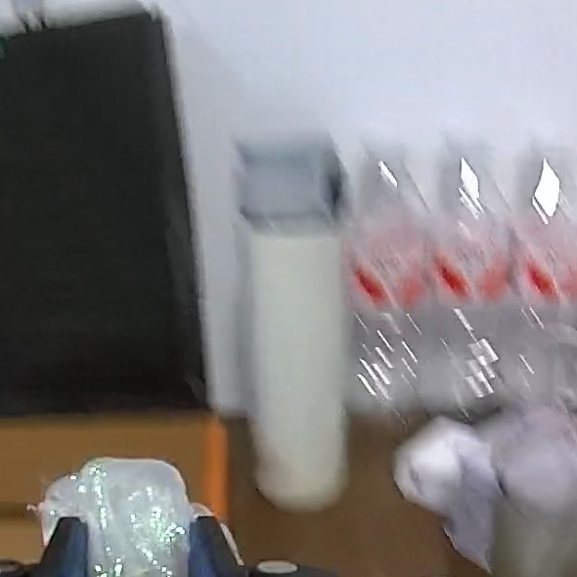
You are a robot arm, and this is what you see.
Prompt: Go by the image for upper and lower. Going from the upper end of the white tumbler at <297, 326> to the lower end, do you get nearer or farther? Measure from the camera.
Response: farther

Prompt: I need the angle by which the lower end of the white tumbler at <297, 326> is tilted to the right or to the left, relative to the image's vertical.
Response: right by 3 degrees

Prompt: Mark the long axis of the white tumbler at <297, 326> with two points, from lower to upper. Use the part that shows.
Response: <302, 512> and <284, 141>

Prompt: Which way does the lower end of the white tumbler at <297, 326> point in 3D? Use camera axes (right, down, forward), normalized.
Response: [0.05, 0.94, 0.33]

